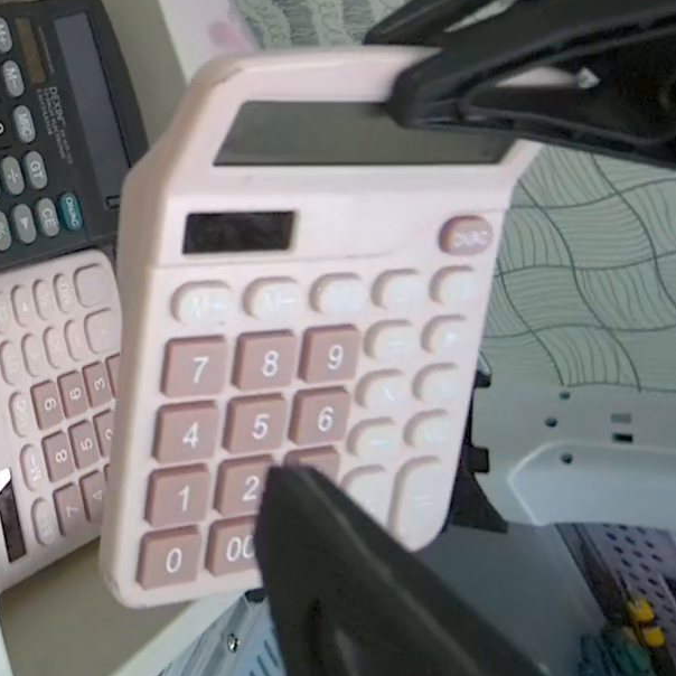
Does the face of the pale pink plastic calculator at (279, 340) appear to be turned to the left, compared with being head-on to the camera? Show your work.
Normal (right, down, forward): [0.65, 0.39, -0.65]
Result: Nope.
